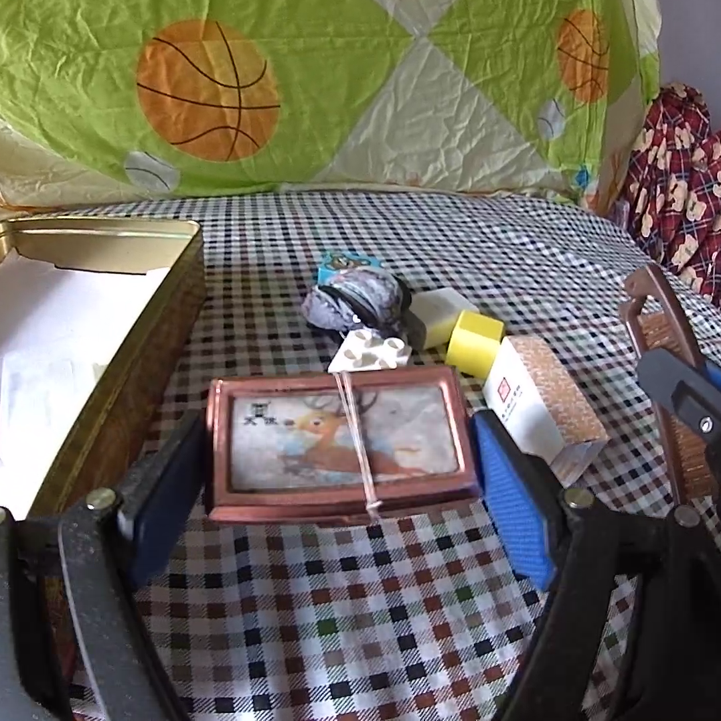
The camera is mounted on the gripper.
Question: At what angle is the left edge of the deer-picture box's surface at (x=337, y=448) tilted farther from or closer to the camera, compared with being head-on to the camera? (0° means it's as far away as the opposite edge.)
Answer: Closer by 2°

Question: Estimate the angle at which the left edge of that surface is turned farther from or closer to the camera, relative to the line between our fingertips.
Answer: Closer by 1°

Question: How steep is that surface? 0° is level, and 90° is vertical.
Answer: 19°

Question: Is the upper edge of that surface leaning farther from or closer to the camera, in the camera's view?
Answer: Farther

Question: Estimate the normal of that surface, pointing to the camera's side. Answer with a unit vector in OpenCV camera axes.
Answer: [0.07, -0.51, -0.86]

